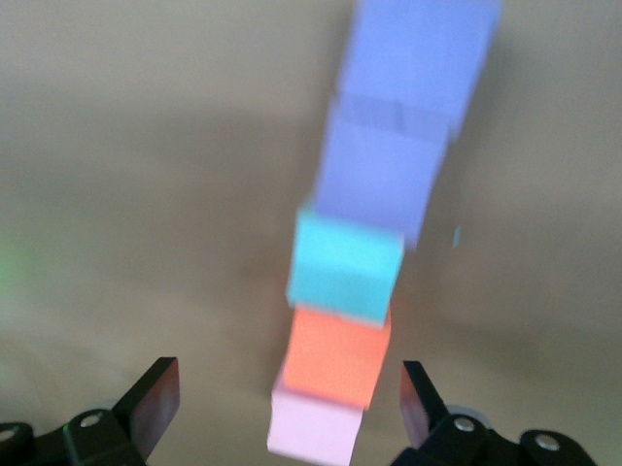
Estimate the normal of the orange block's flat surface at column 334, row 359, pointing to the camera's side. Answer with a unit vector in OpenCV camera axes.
(-0.16, 0.29, -0.94)

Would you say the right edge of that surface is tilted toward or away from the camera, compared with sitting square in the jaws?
Toward

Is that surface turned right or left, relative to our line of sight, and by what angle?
7 deg left

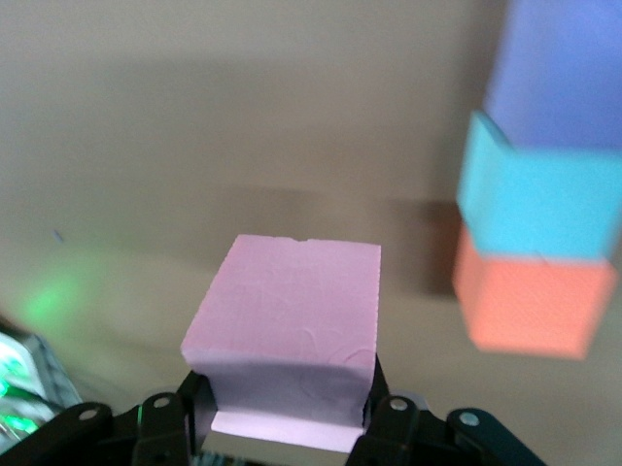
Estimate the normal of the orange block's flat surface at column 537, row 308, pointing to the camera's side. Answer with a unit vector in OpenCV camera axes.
(-0.14, 0.47, -0.87)

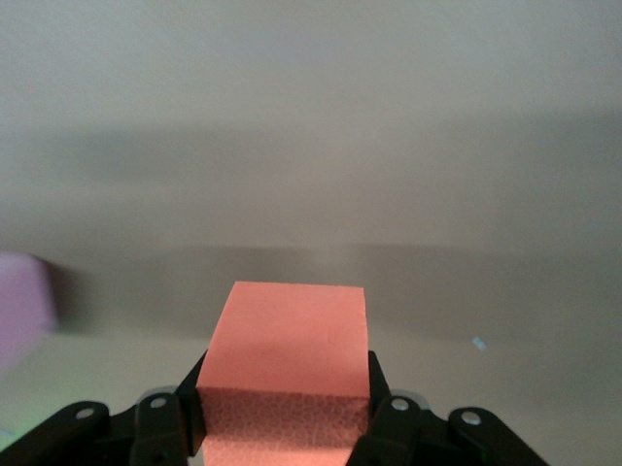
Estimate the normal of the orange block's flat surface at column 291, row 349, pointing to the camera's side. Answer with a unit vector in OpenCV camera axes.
(0.03, -0.89, -0.46)

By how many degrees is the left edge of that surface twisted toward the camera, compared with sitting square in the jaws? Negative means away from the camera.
3

